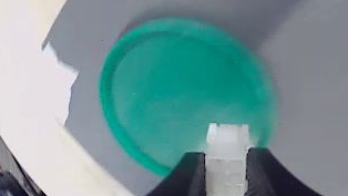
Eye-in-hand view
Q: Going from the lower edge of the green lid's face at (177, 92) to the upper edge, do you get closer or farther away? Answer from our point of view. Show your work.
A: Normal (right, down, forward): x=-0.31, y=0.26, z=-0.91
Result: Closer
